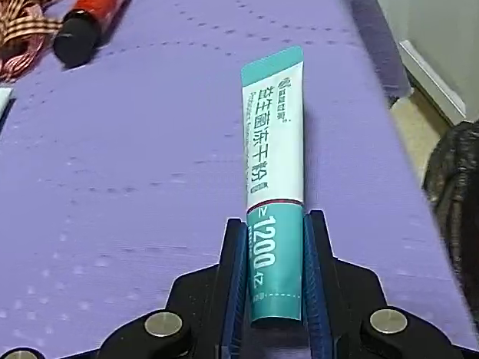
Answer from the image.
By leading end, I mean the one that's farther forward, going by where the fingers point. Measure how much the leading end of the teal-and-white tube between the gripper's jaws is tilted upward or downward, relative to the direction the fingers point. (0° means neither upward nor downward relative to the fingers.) upward by 33 degrees
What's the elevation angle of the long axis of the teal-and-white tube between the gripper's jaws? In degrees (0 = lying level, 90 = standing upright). 2 degrees
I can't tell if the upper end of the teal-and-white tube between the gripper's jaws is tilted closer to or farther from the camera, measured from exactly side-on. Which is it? farther from the camera
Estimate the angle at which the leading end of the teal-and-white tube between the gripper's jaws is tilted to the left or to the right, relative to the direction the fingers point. to the left by 1 degree
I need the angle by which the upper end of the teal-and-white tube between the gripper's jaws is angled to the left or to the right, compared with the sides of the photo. to the left by 1 degree
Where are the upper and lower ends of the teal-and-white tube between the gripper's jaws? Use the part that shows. x=270, y=47 and x=276, y=324
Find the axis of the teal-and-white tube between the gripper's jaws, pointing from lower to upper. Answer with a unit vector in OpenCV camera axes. [0.03, -0.82, 0.57]
